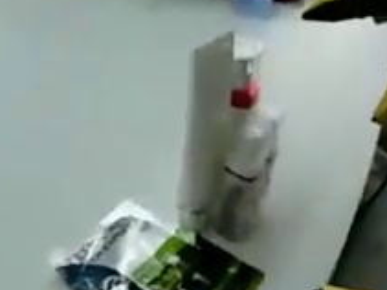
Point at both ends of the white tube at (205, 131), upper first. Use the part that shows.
(215, 32) and (190, 230)

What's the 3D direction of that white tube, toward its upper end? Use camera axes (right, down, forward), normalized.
[0.10, -0.82, -0.56]

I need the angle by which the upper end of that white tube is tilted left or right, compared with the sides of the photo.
right by 7°

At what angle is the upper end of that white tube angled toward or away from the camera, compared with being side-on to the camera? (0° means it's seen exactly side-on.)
toward by 34°

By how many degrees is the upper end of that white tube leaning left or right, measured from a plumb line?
0°

